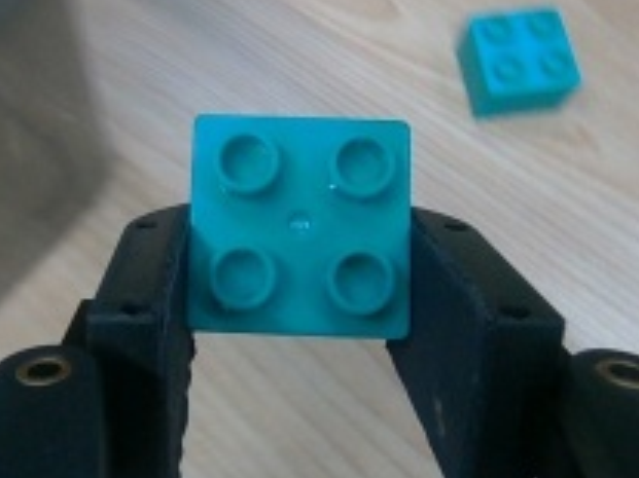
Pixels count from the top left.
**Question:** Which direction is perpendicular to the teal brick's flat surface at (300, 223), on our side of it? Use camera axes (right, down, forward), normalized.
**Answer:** x=0.09, y=-0.06, z=-0.99

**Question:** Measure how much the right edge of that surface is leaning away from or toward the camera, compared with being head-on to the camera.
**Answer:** Away by 4°.

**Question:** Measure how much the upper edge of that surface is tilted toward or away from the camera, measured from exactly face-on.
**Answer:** Away by 5°.

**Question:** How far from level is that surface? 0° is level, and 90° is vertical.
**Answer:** 15°.

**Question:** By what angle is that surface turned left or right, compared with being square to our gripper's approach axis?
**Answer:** Left by 3°.

